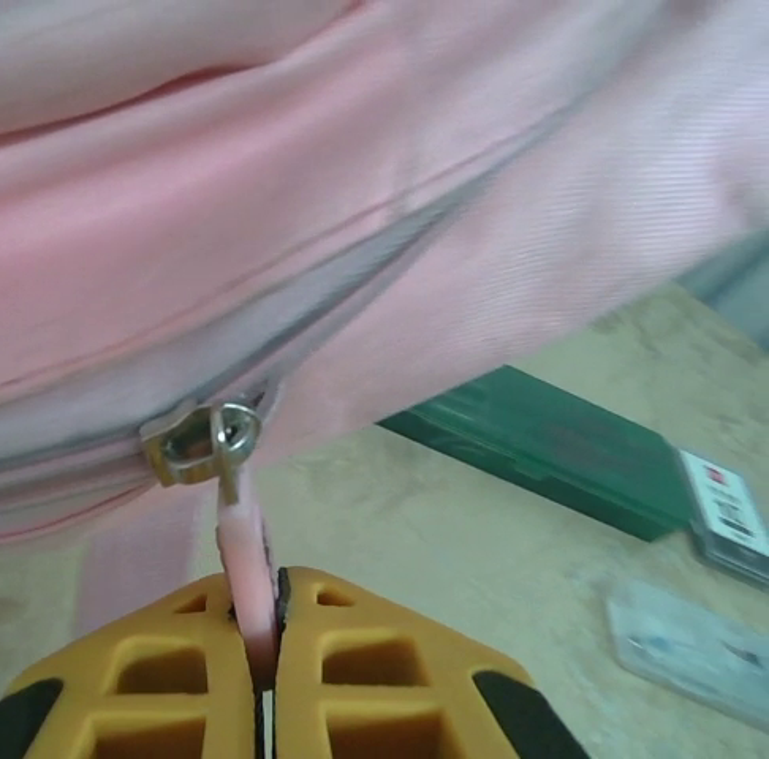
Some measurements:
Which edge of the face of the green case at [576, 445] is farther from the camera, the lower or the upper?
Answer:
The upper edge
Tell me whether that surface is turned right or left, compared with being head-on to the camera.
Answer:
Right
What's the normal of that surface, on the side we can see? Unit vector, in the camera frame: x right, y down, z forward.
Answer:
(0.48, -0.60, -0.64)
